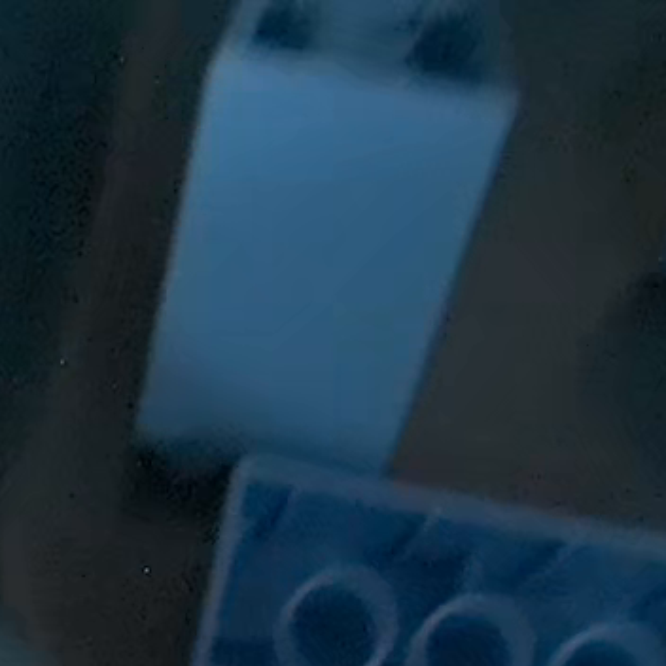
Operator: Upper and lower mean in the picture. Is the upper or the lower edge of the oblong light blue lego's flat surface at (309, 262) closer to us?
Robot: Upper.
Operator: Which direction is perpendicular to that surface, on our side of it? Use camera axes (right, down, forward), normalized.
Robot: (0.03, 0.35, -0.94)
